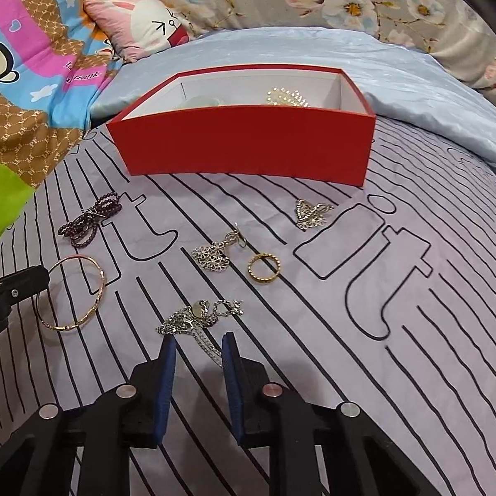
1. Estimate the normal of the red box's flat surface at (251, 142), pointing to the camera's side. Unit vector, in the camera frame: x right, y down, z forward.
(-0.20, 0.79, -0.58)
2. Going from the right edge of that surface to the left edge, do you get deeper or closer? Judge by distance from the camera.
deeper
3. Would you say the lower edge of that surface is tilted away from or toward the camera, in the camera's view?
away
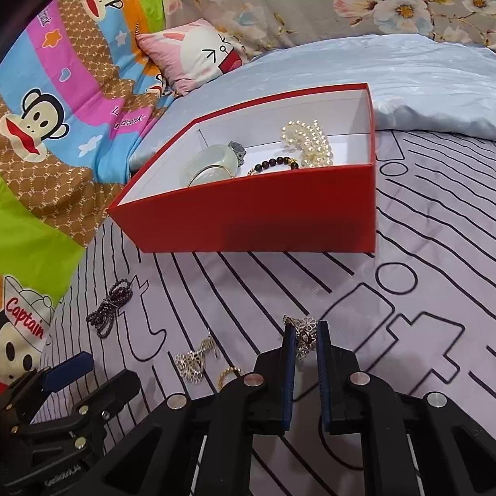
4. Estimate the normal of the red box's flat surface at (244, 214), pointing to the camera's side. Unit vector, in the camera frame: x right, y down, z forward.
(-0.30, 0.79, -0.53)
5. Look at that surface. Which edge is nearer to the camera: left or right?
right
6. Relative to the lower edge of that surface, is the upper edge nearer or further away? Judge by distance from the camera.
nearer
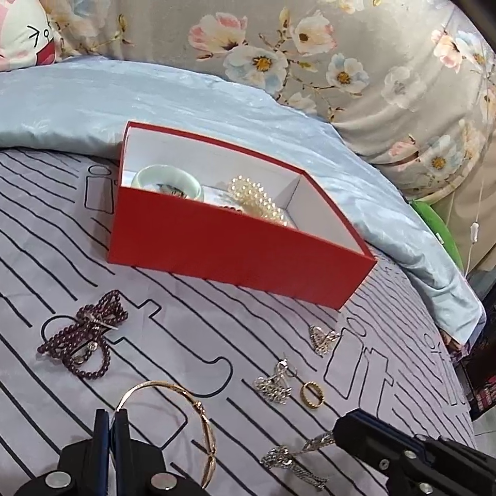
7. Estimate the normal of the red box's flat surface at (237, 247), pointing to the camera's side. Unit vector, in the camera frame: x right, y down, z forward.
(0.21, 0.63, -0.75)
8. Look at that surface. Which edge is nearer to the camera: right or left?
left
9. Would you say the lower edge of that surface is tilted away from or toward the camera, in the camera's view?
away
